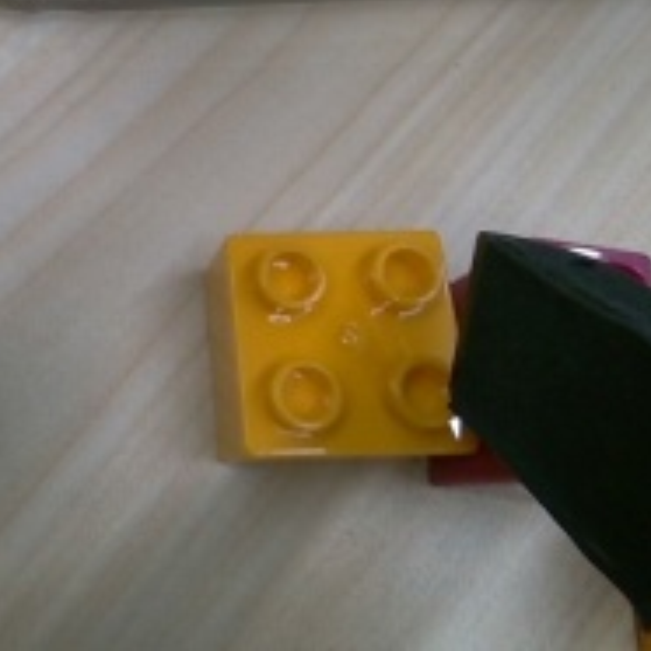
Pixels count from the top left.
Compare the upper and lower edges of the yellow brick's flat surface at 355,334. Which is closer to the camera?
The lower edge

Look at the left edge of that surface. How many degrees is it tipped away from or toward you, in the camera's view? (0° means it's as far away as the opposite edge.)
18 degrees toward me

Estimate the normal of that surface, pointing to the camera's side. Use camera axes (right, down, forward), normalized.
x=0.28, y=-0.19, z=-0.94

